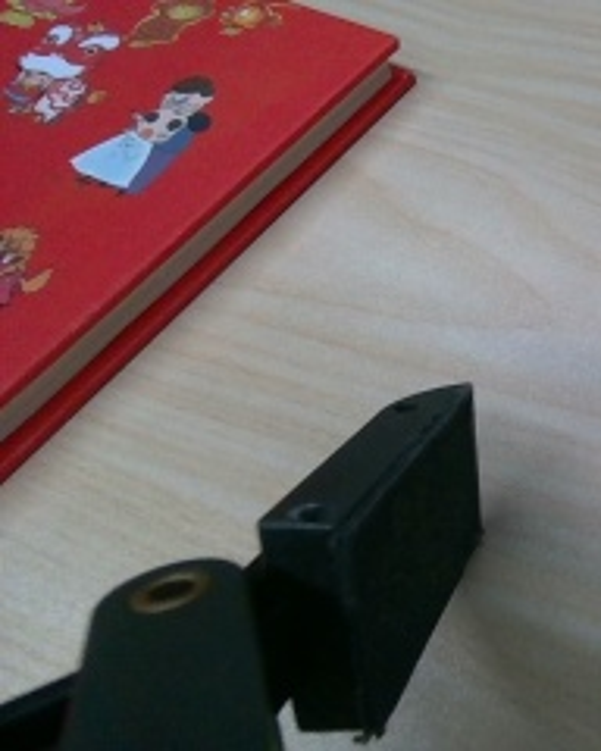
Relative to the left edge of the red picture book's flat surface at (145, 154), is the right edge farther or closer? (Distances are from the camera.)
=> closer
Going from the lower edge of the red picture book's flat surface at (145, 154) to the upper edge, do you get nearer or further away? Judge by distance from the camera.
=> further away
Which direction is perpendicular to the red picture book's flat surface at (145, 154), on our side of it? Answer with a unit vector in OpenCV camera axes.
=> x=-0.40, y=-0.49, z=-0.77
